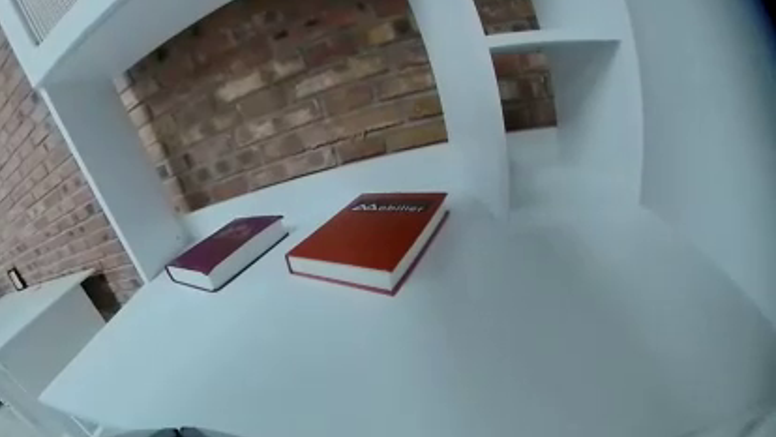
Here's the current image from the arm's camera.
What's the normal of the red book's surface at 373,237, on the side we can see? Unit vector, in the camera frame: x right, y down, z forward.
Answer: x=-0.13, y=-0.90, z=-0.41
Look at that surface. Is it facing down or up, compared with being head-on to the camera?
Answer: Up
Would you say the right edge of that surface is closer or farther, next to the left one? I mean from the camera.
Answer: Closer
